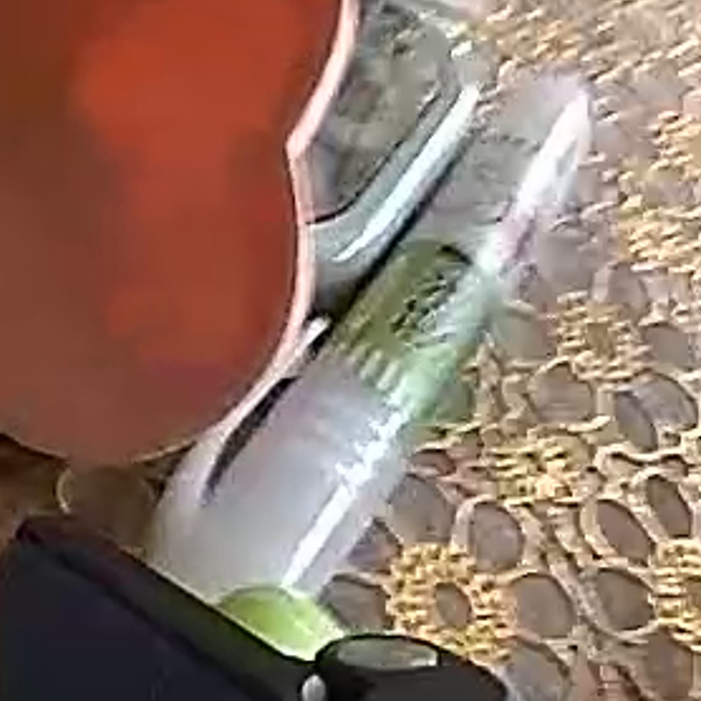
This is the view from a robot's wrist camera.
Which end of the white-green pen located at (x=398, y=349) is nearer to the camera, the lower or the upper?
The lower end

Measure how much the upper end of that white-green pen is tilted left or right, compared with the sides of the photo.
35° right

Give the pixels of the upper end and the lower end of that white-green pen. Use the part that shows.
(x=576, y=78) and (x=205, y=610)

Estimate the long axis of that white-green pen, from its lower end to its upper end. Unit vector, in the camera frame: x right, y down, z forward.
[0.38, -0.50, 0.78]

